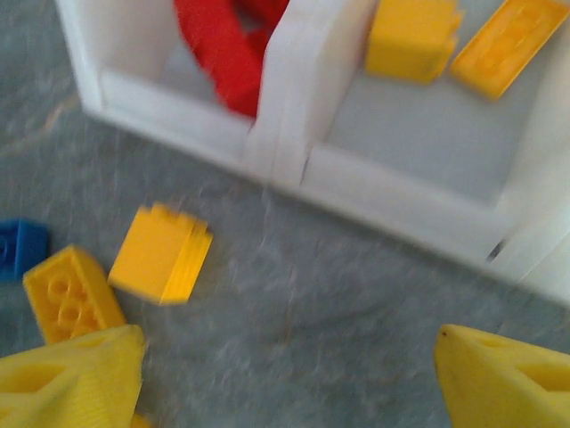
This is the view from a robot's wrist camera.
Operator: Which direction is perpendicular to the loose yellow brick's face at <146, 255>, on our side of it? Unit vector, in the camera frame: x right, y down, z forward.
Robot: (-0.14, -0.22, -0.97)
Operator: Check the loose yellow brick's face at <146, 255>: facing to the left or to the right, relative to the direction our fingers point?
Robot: left
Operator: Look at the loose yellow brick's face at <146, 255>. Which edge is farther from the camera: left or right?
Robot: left
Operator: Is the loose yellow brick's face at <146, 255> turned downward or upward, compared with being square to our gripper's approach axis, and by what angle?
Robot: up by 39 degrees
